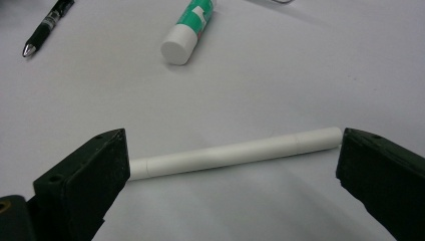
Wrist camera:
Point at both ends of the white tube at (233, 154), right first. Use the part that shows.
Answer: (342, 136) and (130, 171)
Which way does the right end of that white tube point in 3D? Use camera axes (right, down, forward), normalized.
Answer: [0.99, -0.16, -0.01]
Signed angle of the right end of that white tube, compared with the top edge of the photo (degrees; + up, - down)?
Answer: 9
